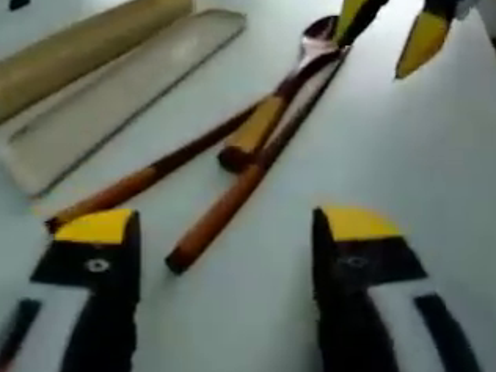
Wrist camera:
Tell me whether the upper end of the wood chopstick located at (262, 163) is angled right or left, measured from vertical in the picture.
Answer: Right.
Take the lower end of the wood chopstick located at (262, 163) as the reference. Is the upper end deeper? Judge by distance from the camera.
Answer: Yep.
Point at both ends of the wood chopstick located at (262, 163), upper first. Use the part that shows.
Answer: (348, 50) and (169, 268)
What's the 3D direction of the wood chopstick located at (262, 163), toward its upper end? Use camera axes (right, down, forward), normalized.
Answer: [0.52, -0.65, 0.55]
